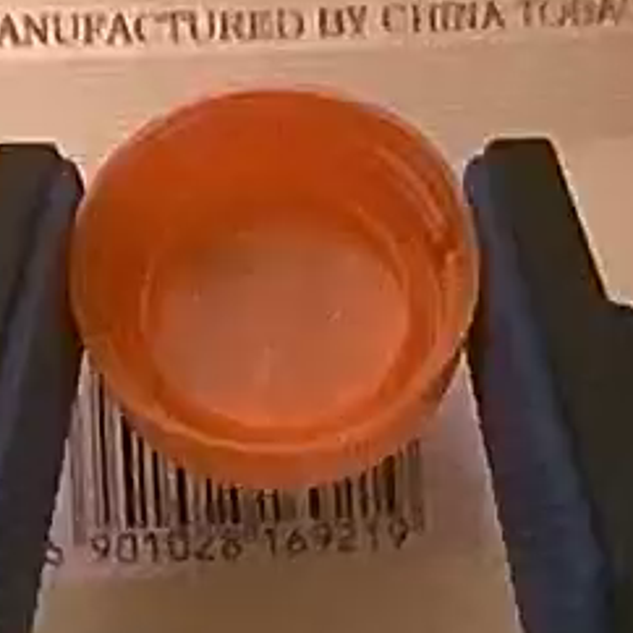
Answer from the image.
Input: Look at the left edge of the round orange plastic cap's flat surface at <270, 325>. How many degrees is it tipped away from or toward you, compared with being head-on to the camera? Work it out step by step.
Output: Normal (right, down, forward): (0.04, 0.04, -1.00)
Result: 1° toward me
